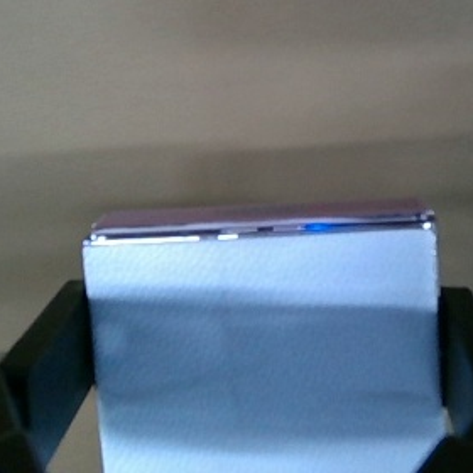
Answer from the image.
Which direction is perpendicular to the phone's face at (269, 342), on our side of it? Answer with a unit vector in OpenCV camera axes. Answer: [-0.11, 0.32, -0.94]
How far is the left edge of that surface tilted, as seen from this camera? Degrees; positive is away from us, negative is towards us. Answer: 4
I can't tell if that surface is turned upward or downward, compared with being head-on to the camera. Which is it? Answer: Downward.
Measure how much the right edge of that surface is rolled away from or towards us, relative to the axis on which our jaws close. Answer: 0 degrees.
